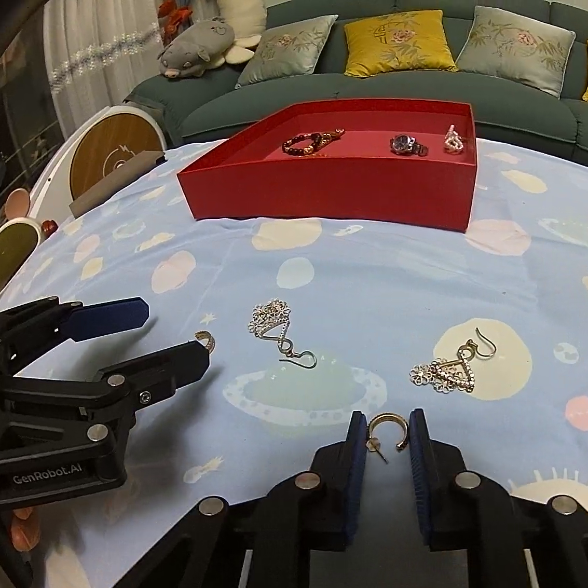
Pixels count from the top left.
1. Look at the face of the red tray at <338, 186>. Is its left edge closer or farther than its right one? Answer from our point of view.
Farther
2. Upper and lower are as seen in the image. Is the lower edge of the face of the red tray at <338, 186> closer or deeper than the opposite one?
Deeper
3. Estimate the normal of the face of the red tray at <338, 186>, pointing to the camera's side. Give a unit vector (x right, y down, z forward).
[-0.38, 0.72, -0.59]
